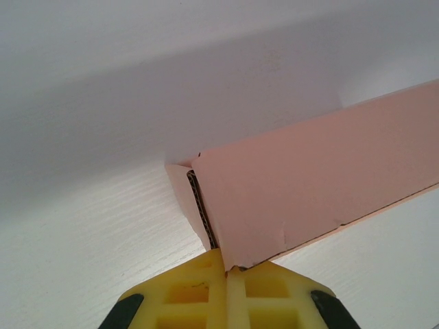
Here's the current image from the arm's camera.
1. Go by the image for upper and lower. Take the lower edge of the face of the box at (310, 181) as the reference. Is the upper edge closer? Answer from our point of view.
No
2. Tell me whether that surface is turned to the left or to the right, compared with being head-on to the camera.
To the right
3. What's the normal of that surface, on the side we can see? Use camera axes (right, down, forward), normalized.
[0.21, -0.42, -0.89]
